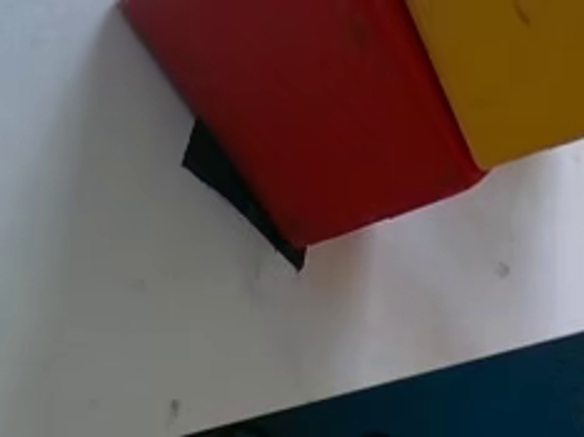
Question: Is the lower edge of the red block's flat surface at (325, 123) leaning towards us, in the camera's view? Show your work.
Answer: Normal (right, down, forward): (-0.50, 0.44, -0.74)
Result: nope

